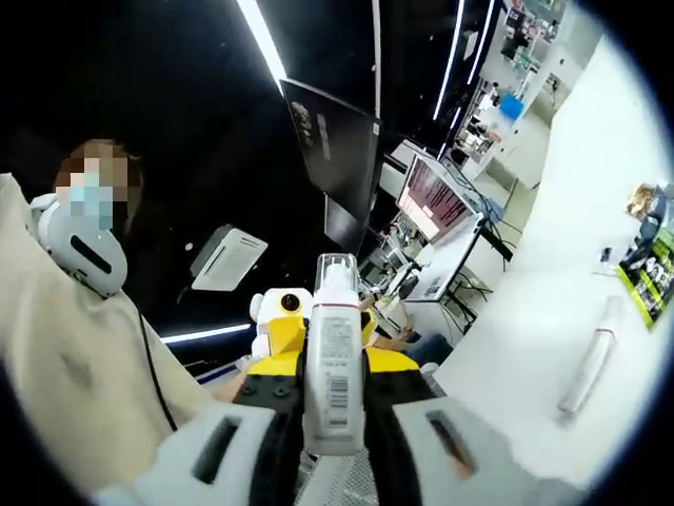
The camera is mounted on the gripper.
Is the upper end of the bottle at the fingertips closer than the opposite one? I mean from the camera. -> No
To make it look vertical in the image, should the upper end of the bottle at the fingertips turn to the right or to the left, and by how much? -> Turn it to the left by 2°
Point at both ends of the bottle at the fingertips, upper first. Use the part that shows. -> (338, 254) and (332, 455)
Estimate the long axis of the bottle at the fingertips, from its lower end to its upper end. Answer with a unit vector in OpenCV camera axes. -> [0.02, -0.73, 0.68]
